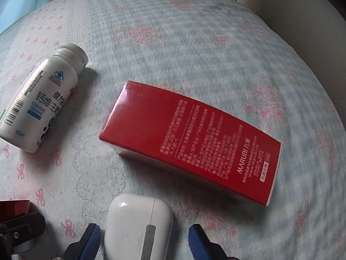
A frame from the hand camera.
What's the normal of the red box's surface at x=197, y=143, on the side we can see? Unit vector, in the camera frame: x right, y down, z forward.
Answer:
[0.04, -0.34, -0.94]
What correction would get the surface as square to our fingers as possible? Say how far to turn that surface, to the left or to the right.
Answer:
Turn it to the right by 8 deg.
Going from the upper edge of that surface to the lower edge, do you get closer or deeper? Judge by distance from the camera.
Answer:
Closer.
